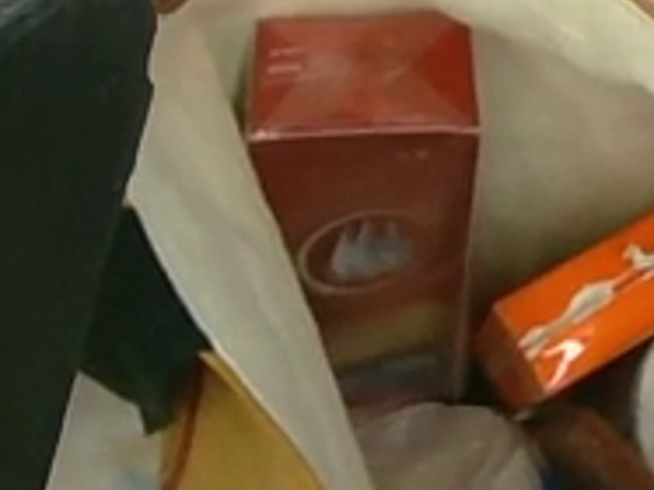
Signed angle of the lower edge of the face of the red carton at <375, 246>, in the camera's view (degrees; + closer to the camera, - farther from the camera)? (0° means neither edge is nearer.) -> -56
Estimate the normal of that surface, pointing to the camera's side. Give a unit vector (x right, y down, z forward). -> [0.06, 0.82, -0.56]
